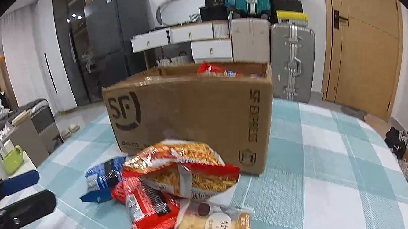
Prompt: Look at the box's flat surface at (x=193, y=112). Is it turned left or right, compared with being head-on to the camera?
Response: left

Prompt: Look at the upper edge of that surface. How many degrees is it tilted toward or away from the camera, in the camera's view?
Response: toward by 24°

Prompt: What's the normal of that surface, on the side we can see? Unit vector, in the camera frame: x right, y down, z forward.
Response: (-0.35, 0.38, -0.86)

